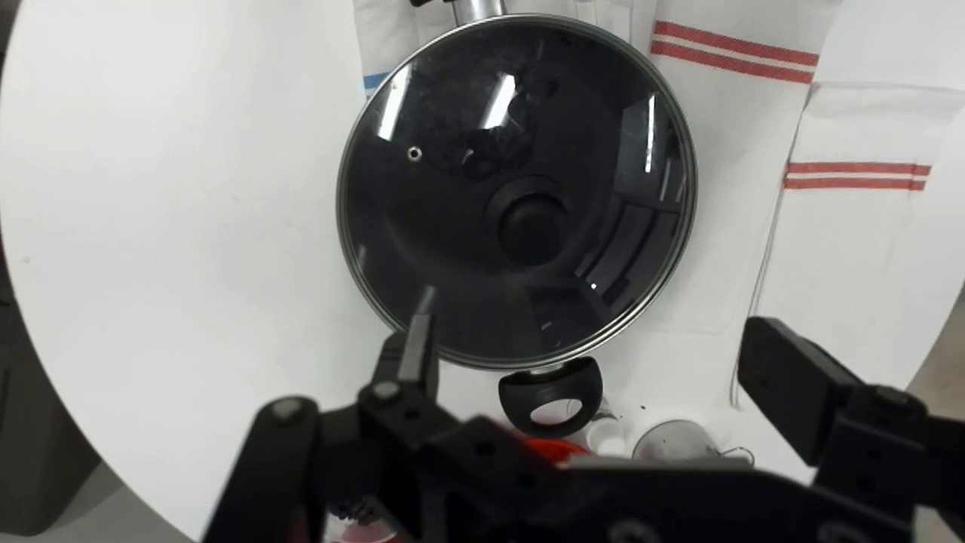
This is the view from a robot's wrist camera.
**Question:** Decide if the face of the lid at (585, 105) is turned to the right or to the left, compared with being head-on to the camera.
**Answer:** right

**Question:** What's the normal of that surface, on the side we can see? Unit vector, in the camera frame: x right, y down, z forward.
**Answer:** [0.13, 0.36, -0.93]

